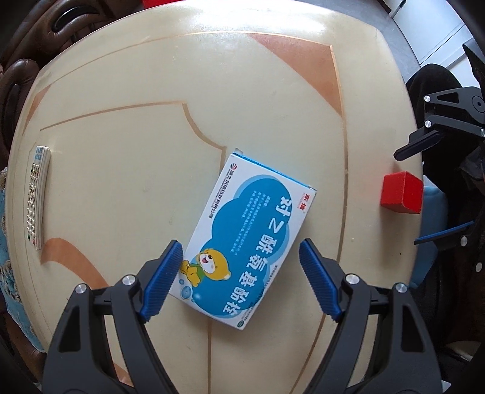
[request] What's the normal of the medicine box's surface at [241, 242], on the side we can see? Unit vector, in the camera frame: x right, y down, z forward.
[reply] [-0.02, -0.08, -1.00]
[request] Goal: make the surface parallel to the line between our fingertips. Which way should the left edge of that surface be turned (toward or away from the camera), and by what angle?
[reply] turn it toward the camera by 2°
